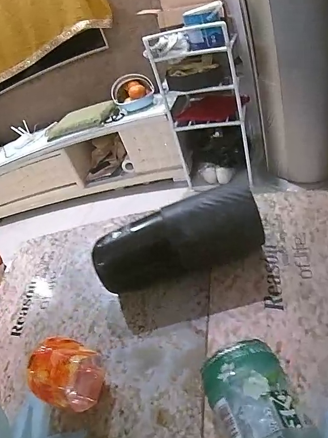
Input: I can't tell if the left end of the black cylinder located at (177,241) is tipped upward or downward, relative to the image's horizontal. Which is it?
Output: Down
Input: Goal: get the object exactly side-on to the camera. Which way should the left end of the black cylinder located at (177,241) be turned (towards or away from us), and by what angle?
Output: Turn it 8 degrees towards us
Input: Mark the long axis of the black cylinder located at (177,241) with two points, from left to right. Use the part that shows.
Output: (96,273) and (260,215)
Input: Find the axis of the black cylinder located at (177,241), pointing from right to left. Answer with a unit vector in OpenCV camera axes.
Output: [-0.93, 0.35, 0.14]
